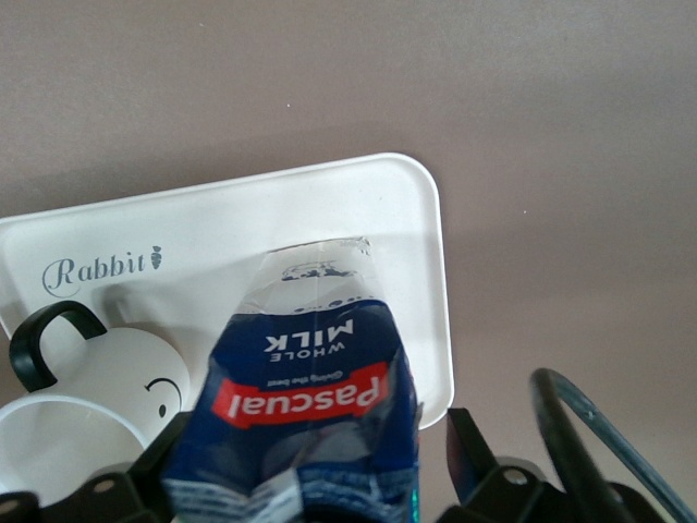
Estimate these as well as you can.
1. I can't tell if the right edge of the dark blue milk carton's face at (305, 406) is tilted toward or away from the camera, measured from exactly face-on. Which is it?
Toward
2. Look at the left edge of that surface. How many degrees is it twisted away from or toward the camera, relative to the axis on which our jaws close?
5° away
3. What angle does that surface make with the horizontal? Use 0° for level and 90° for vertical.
88°
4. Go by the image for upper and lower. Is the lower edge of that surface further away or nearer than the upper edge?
Nearer
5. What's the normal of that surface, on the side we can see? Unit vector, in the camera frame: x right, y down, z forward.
[-0.10, -0.92, -0.38]
